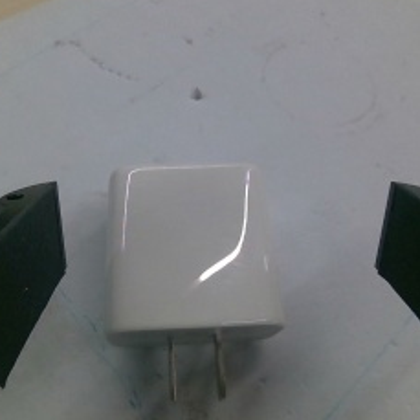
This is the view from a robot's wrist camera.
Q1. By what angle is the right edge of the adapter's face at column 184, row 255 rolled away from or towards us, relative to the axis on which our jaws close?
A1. 2 degrees away from us

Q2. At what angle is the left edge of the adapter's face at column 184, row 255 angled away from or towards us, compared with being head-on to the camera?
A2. 2 degrees towards us

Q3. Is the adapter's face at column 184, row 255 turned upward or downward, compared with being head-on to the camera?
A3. upward

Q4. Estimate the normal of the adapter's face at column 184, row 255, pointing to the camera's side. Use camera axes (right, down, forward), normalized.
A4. x=0.09, y=-0.46, z=-0.88

